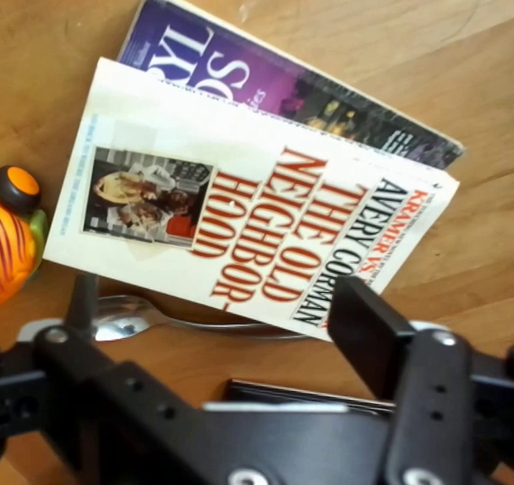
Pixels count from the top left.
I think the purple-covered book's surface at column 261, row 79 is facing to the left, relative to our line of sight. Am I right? no
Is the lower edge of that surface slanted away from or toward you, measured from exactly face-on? away
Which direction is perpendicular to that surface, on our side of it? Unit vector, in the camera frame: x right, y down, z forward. (0.12, 0.61, -0.79)
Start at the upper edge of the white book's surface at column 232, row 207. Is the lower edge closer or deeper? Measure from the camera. deeper
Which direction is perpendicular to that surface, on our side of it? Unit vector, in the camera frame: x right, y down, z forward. (0.16, 0.50, -0.85)
